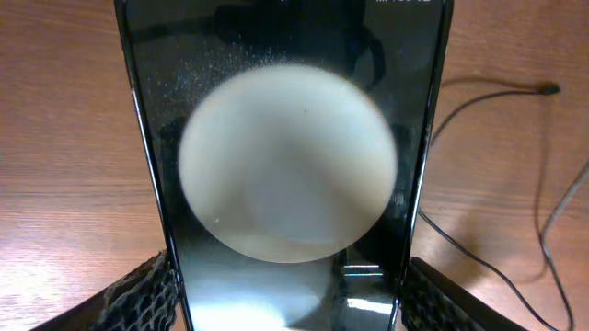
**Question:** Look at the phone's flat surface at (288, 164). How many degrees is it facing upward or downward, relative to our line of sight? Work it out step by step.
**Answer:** Normal (right, down, forward): [0.02, 0.35, -0.94]
Result: Down by 20 degrees

